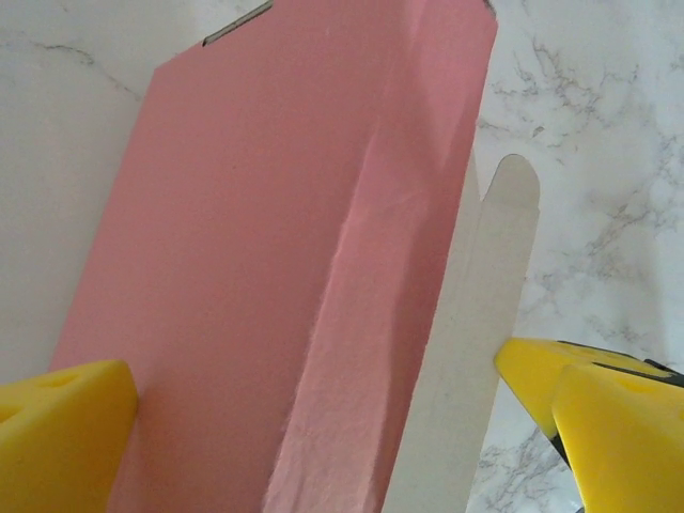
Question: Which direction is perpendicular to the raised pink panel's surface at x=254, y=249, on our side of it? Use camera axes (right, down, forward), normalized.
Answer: x=-0.64, y=-0.28, z=-0.71

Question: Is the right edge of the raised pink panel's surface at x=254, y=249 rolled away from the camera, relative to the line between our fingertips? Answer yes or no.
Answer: no

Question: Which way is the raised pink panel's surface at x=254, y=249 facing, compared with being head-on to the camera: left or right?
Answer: left

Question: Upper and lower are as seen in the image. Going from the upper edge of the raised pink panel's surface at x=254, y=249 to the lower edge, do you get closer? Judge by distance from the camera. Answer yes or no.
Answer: yes

